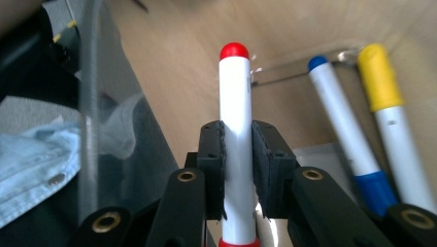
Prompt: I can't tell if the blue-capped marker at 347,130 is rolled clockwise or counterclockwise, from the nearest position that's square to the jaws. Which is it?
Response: Counterclockwise

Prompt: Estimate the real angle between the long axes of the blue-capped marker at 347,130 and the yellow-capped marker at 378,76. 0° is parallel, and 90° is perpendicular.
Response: 9°

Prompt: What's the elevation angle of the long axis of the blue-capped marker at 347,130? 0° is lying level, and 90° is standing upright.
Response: 1°

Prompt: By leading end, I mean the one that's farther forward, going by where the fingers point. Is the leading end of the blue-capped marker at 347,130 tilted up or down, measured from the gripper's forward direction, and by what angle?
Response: 56° up

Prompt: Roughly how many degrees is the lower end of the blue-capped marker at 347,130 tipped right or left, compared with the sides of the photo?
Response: 25° right

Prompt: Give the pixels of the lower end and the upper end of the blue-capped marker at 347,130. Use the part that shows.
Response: 386,215 and 314,57

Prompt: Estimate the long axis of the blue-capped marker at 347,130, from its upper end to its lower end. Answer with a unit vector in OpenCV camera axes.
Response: [0.28, 0.92, -0.26]

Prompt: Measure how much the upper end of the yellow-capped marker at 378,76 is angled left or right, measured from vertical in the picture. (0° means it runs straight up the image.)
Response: 17° left

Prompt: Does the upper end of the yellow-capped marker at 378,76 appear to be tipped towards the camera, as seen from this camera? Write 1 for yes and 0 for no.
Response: 0

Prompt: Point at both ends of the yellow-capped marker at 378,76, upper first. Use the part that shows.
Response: 368,45 and 387,108

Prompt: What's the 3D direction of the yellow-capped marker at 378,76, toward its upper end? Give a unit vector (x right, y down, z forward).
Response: [-0.14, -0.97, 0.19]

